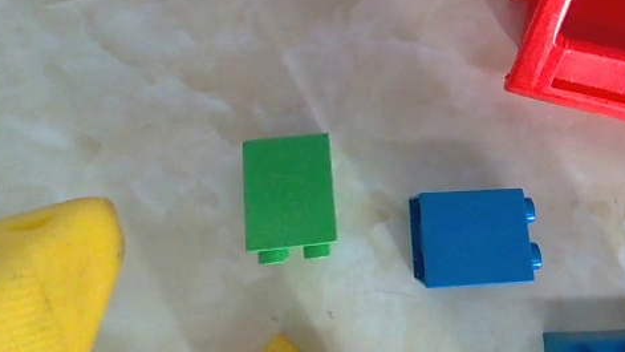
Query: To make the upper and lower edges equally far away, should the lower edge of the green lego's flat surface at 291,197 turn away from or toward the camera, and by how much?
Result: turn it away from the camera by 2 deg
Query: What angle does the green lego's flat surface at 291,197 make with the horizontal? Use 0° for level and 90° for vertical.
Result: 1 deg
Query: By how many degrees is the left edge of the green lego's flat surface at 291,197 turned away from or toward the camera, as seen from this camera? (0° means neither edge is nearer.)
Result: away from the camera by 6 deg
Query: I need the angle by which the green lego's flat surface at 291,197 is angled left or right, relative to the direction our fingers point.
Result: right by 4 deg
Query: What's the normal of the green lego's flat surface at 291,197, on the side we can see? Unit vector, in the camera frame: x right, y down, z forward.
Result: (-0.07, -0.08, -0.99)
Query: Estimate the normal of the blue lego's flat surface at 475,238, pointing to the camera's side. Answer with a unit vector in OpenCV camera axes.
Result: (-0.06, -0.09, -0.99)
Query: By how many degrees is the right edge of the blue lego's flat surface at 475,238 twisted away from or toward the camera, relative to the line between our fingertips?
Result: away from the camera by 3 deg
